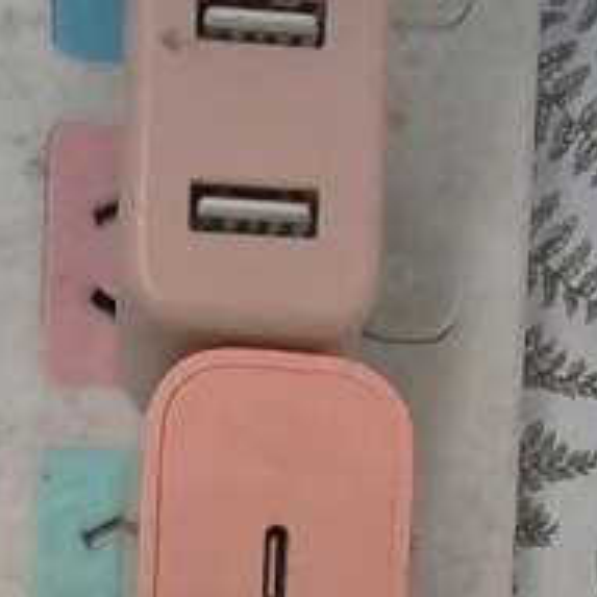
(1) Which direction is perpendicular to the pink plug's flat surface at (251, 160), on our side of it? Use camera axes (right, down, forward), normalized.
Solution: (0.15, -0.27, -0.95)
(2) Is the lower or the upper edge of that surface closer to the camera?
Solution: the lower edge
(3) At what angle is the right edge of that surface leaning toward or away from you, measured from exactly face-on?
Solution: away from me by 7°
